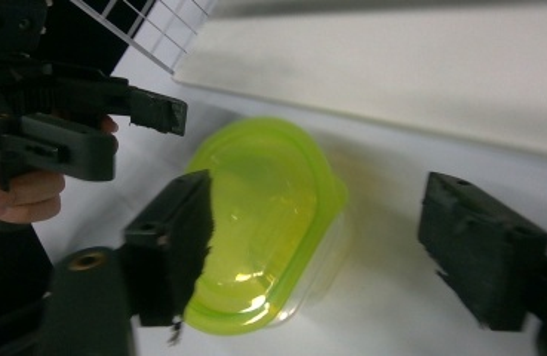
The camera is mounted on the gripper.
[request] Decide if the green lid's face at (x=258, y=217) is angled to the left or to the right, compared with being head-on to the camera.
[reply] to the left
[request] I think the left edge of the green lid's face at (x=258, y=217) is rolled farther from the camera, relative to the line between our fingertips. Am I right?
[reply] yes
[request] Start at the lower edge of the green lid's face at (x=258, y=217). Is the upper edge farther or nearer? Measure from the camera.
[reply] farther
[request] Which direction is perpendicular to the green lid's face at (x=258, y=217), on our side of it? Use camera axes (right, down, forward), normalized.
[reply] [-0.61, -0.37, -0.70]
